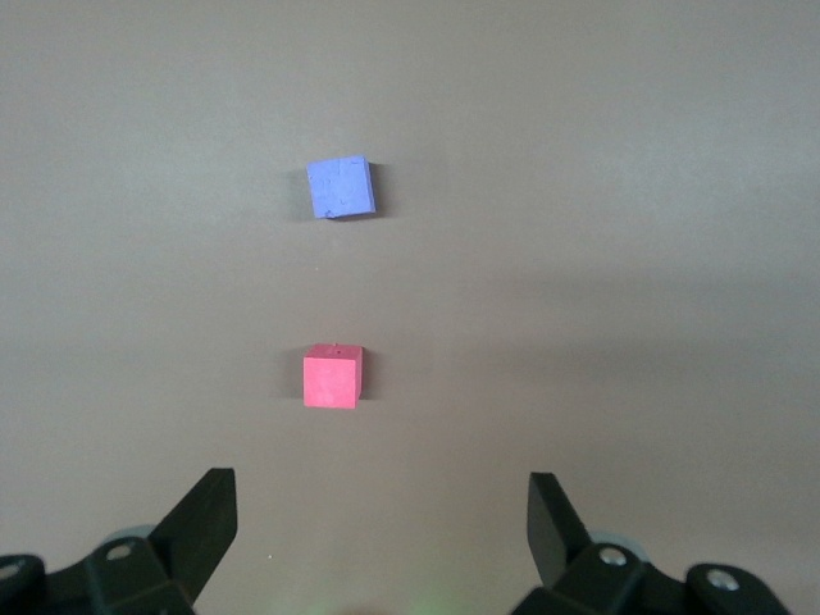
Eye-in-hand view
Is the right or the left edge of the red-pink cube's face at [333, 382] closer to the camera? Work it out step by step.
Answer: Normal (right, down, forward): (-0.08, 0.16, -0.98)
Result: right
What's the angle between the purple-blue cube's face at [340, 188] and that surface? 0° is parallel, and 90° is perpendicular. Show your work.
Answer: Normal (right, down, forward): (0.00, 0.21, -0.98)
Other normal: (-0.08, 0.16, -0.98)
Result: 6°
